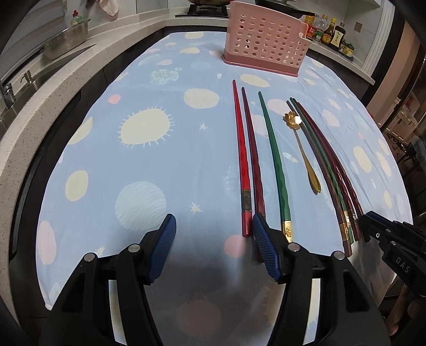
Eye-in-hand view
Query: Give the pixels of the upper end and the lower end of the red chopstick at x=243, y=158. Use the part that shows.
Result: x=233, y=79 and x=248, y=236
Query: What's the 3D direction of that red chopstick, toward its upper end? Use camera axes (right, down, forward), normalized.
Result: [0.03, -0.86, 0.51]
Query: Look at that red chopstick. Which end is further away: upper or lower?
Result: upper
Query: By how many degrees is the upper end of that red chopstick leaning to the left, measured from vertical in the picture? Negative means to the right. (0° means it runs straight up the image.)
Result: 5
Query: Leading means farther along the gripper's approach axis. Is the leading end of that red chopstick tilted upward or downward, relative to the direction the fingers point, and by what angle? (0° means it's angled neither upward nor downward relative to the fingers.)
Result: up by 44 deg
